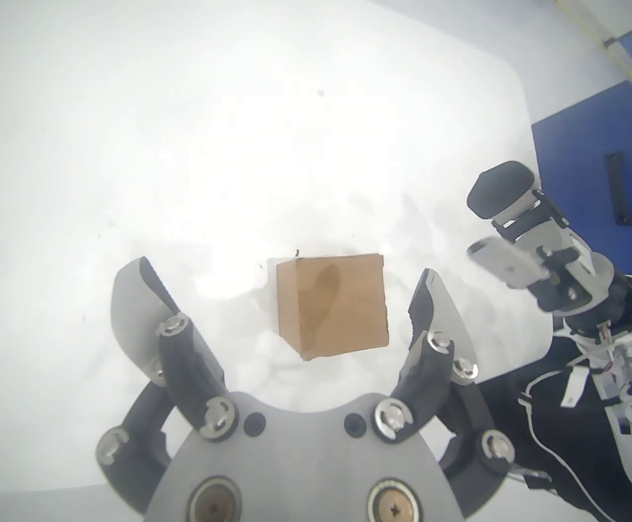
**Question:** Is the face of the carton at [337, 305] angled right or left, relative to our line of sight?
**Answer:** Right.

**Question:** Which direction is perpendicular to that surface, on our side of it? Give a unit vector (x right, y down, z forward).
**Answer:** [0.34, -0.07, -0.94]

